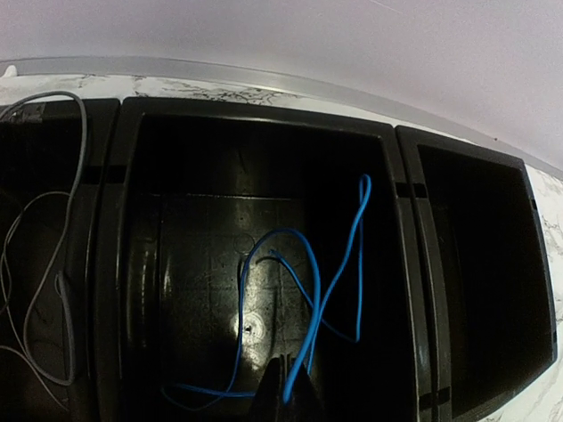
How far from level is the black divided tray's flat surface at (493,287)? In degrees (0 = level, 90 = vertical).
87 degrees
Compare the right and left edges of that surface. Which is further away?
left
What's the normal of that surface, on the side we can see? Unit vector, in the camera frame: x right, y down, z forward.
[-0.95, -0.03, -0.32]
